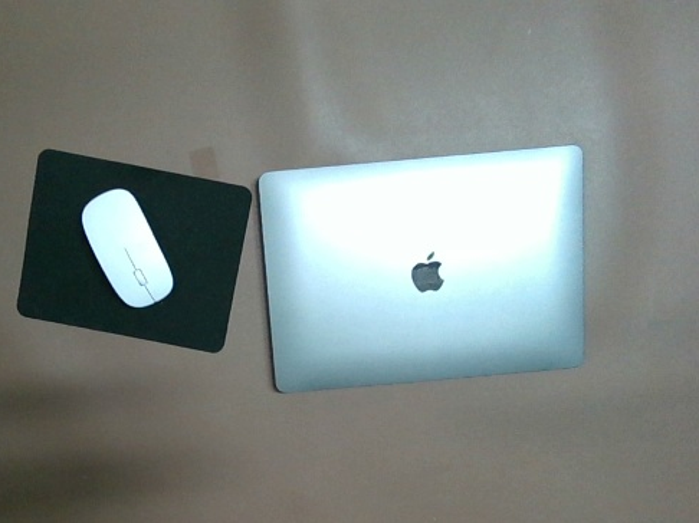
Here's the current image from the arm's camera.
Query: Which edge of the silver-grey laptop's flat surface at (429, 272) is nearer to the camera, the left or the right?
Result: left
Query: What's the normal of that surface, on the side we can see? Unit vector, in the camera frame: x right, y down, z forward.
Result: (0.18, -0.01, -0.98)
